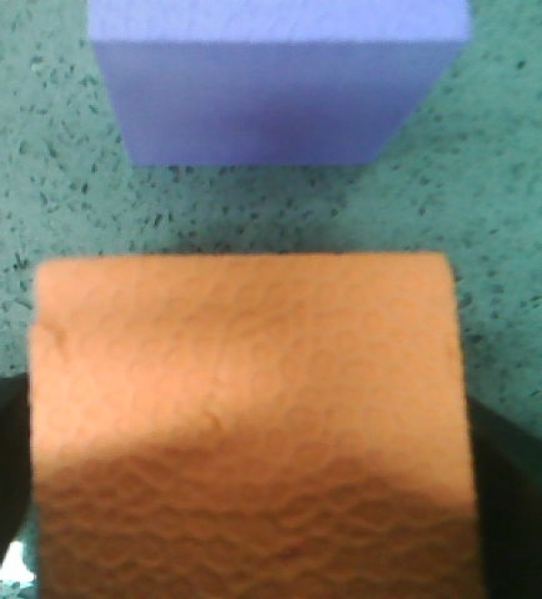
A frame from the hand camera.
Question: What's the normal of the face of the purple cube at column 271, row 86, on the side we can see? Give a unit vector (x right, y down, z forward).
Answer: (0.02, 0.99, -0.11)

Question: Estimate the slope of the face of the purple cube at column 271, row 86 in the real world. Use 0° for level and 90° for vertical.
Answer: 89 degrees.

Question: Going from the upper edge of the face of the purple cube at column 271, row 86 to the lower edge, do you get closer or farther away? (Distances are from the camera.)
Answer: Farther away.

